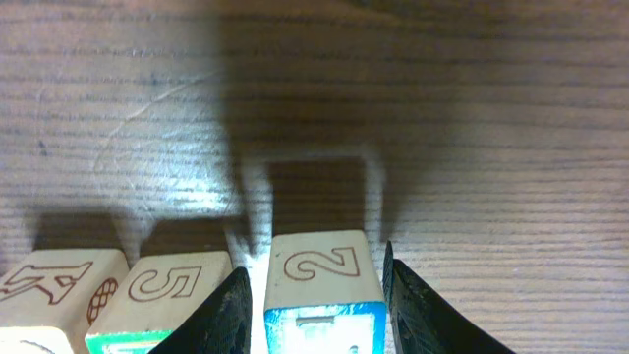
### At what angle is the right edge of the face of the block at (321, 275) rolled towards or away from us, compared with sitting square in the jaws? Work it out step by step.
Normal (right, down, forward): [-0.05, -0.88, -0.47]
Line between the fingertips: [1.00, 0.01, 0.00]
Result: towards by 3 deg

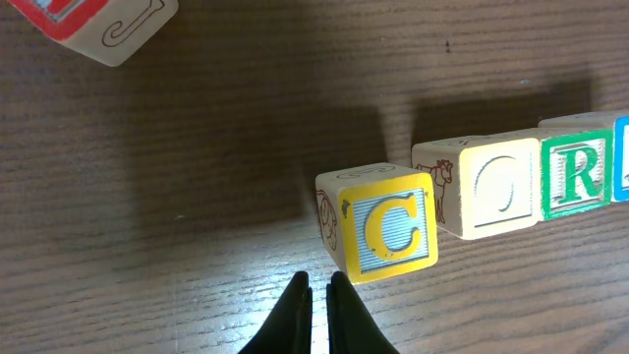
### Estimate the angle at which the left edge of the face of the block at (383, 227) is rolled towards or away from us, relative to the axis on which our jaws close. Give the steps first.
Normal (right, down, forward): [0.19, 0.11, -0.98]
Line between the fingertips: [1.00, 0.01, 0.00]
Result: towards by 11 deg

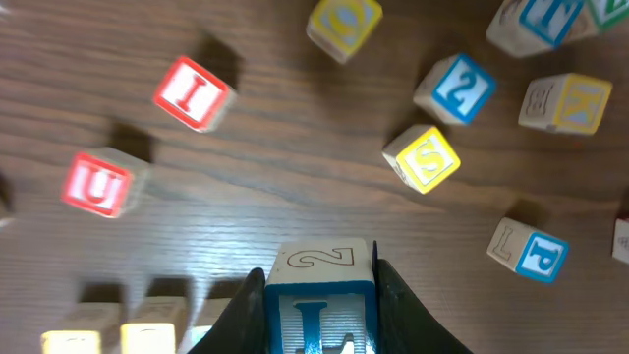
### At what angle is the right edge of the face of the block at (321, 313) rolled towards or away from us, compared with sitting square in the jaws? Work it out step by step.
Normal (right, down, forward): [-0.05, 0.16, -0.99]
Line between the fingertips: [1.00, 0.01, 0.00]
Result: towards by 3 deg

